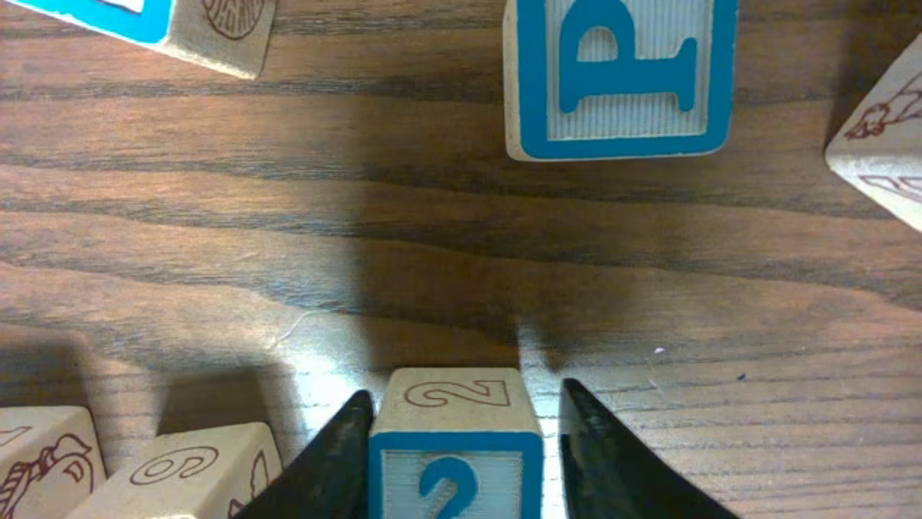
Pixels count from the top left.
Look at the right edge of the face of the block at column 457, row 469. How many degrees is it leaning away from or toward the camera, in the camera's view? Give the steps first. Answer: Normal (right, down, forward): x=0.00, y=0.17, z=-0.99
Result: 0 deg
